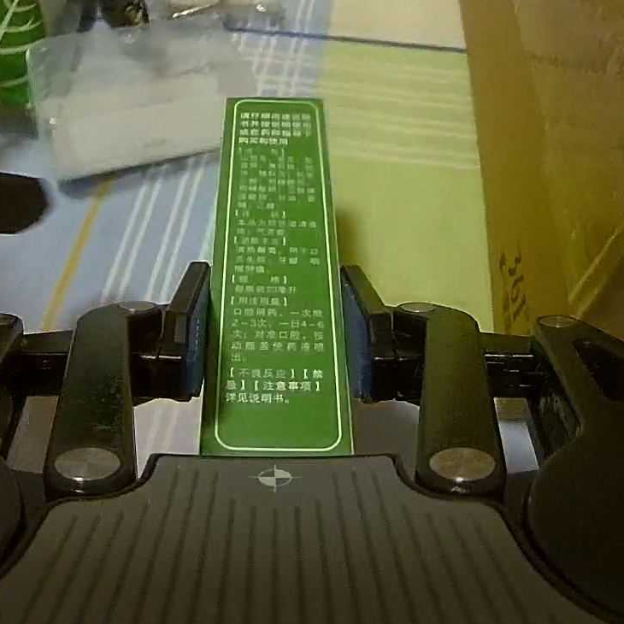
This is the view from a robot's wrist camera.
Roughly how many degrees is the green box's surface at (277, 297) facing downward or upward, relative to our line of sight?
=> 30 degrees up.
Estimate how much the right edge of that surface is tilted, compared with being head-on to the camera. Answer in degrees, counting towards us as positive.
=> -2
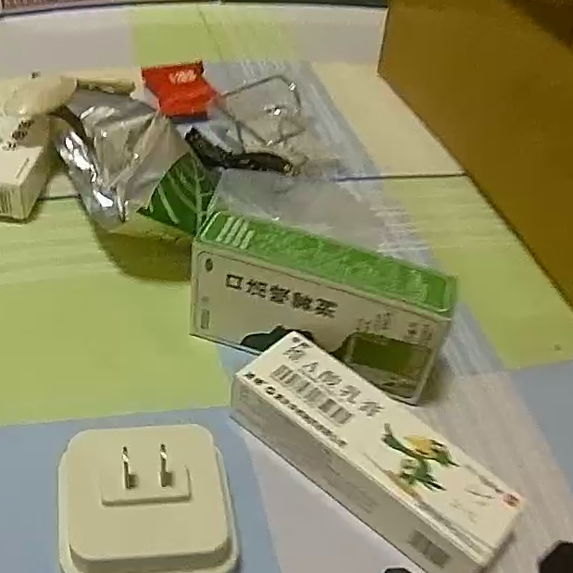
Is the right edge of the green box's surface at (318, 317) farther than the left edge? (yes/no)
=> No.
